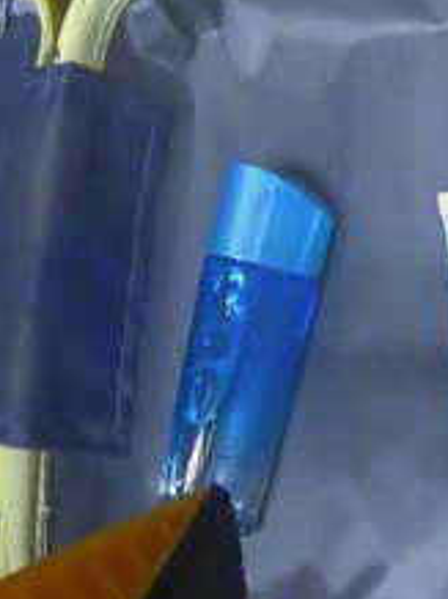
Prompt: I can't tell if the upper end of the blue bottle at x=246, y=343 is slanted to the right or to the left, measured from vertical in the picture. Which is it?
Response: right

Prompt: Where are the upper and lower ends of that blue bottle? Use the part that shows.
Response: x=287, y=172 and x=209, y=515

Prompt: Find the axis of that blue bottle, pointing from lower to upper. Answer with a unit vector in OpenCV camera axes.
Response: [0.21, -0.98, 0.01]

